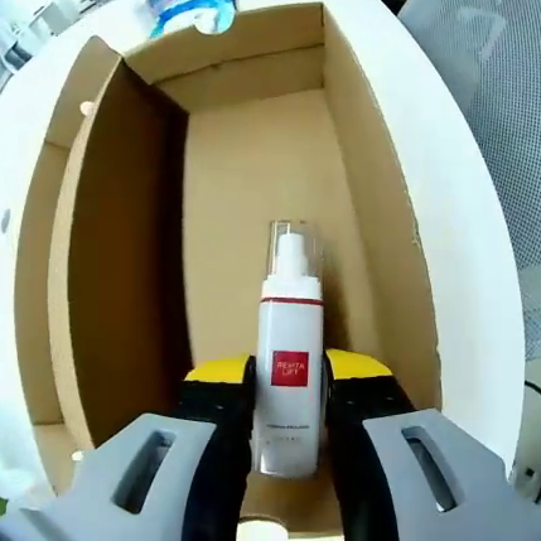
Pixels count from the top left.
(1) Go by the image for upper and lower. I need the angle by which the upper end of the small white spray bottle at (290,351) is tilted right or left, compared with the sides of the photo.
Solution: right by 2°
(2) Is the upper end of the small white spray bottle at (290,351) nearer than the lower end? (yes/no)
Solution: no
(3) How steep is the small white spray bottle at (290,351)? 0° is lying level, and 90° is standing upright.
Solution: 18°
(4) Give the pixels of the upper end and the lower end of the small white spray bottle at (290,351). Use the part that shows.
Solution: (295,221) and (284,477)
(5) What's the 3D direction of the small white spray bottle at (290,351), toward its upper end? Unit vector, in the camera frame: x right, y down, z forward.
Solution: (0.07, -0.91, 0.42)
